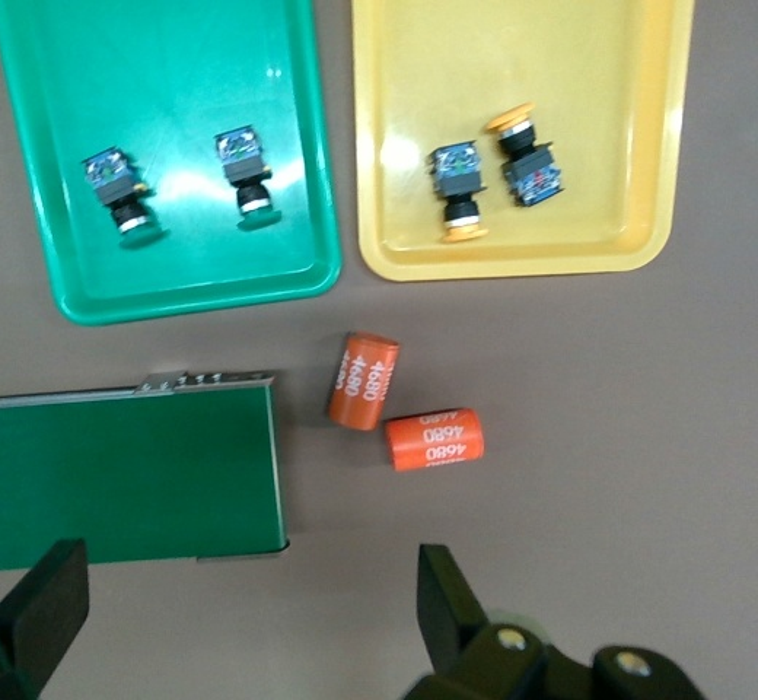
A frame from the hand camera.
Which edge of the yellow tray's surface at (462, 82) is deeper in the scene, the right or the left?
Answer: The right edge
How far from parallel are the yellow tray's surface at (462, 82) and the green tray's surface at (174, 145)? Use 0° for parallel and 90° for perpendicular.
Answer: 1 degree
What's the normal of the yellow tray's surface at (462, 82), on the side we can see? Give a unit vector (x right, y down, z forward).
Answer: [0.14, 0.22, -0.97]
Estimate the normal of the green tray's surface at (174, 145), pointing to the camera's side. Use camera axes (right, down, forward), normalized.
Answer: [0.15, 0.20, -0.97]
